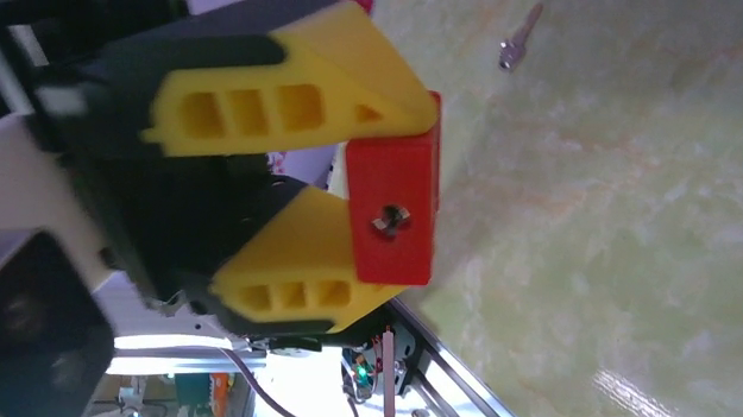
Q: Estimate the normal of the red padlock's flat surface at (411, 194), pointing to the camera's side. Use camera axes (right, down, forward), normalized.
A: x=-0.20, y=0.47, z=-0.86
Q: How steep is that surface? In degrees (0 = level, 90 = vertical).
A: 60°.
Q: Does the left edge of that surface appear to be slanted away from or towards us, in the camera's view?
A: Away.
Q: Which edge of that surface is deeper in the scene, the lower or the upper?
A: Lower.
